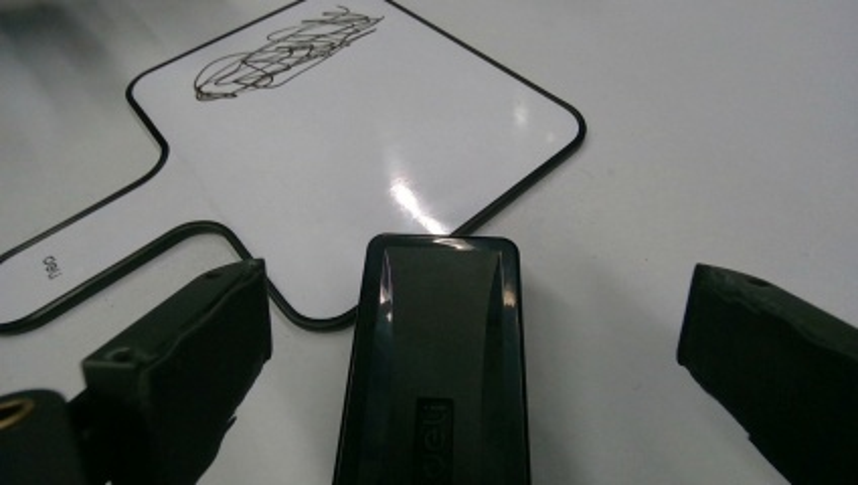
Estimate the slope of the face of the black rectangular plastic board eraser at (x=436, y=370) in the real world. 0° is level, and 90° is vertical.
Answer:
1 deg
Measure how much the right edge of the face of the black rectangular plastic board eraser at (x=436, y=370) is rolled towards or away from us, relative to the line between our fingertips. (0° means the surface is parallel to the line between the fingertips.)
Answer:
4 deg towards
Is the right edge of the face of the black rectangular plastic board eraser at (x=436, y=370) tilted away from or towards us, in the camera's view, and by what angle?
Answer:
3 deg towards
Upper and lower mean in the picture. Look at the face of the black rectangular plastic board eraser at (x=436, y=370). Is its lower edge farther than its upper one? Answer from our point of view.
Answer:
no
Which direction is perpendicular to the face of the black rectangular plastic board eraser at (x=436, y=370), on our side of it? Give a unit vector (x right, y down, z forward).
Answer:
x=-0.06, y=-0.54, z=-0.84
